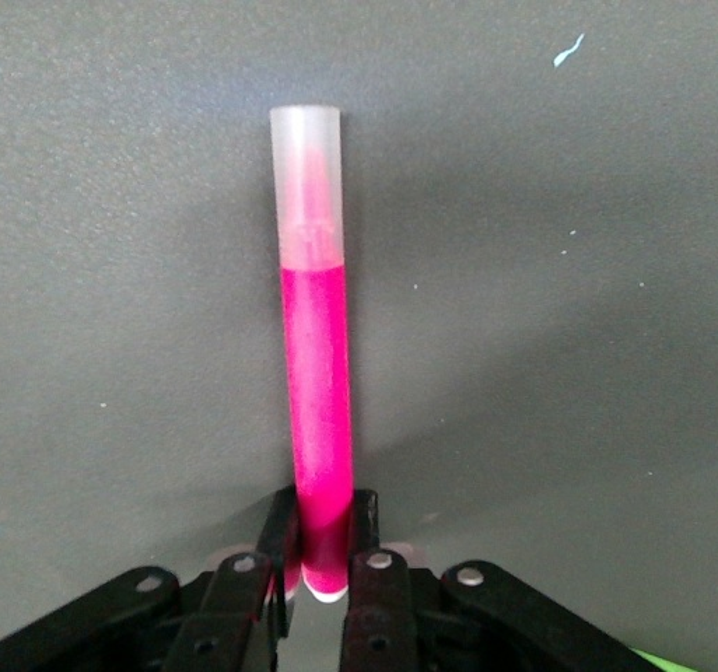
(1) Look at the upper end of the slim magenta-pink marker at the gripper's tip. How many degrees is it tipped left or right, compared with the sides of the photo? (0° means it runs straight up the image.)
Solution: 3° left
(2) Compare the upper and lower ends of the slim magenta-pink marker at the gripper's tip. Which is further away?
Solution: Lower
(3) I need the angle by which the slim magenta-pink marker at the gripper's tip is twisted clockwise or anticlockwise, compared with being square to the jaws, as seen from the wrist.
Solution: 0°
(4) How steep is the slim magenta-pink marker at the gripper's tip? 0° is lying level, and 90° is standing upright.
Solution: 2°
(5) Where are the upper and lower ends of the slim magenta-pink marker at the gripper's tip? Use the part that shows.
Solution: <305, 106> and <329, 601>
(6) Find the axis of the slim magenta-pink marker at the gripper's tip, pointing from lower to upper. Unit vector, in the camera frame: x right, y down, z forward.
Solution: [-0.03, -0.96, -0.27]
